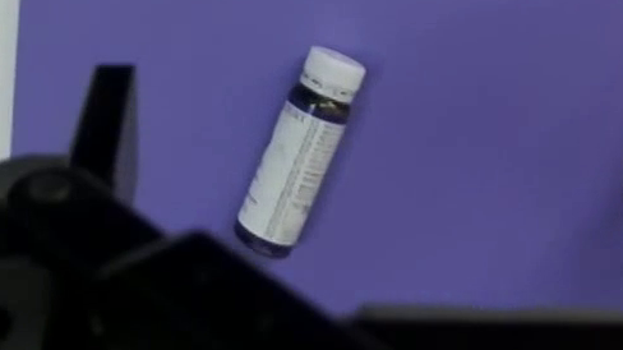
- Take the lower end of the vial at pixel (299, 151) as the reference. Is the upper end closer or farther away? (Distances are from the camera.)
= Closer.
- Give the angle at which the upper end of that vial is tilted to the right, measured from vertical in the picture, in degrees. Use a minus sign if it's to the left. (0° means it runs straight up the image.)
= 22
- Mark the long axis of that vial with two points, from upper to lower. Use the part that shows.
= (339, 53) and (258, 252)
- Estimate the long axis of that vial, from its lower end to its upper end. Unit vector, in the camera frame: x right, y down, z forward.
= [0.38, -0.89, -0.26]
